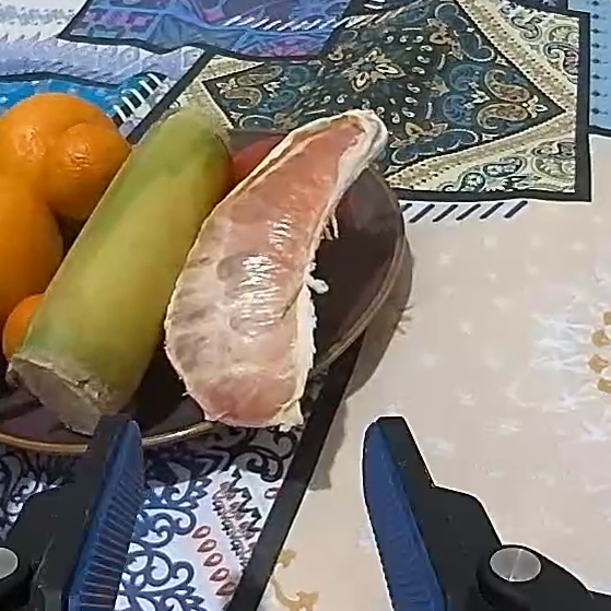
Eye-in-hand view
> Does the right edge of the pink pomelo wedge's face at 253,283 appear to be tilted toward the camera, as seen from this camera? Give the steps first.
Normal (right, down, forward): (-0.25, -0.46, -0.85)
Result: yes
